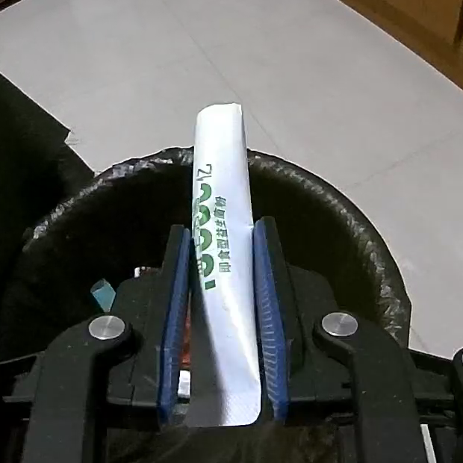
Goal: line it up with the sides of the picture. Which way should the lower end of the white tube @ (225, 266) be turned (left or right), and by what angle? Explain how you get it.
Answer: Ends: lower (235, 425); upper (216, 104)
Result: turn it left by 3 deg
